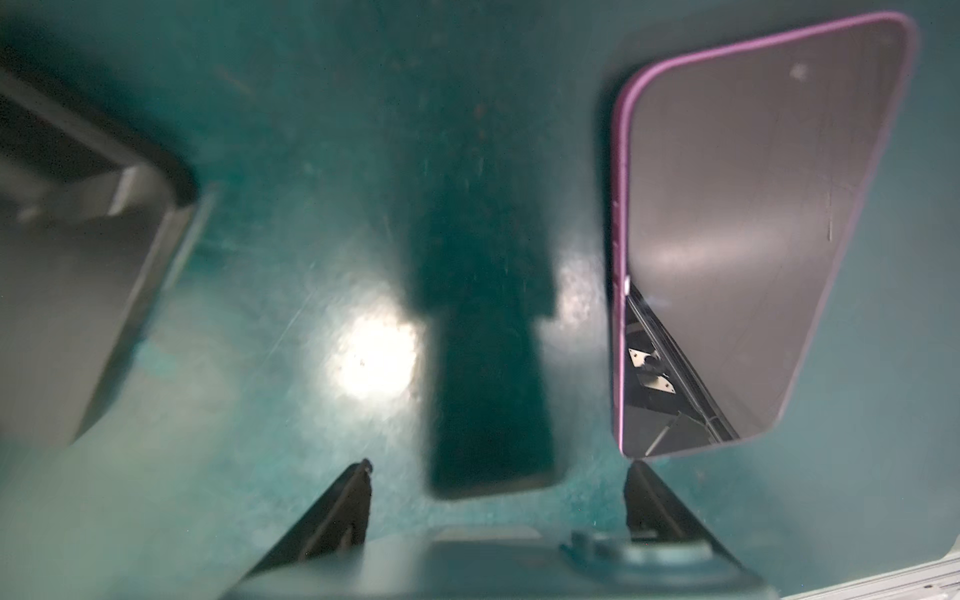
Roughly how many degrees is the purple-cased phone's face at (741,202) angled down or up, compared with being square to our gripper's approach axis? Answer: Down by 4°
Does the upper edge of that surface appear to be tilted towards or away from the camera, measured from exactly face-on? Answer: Towards
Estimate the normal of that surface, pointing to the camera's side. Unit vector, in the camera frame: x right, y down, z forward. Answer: (0.05, 0.53, -0.85)
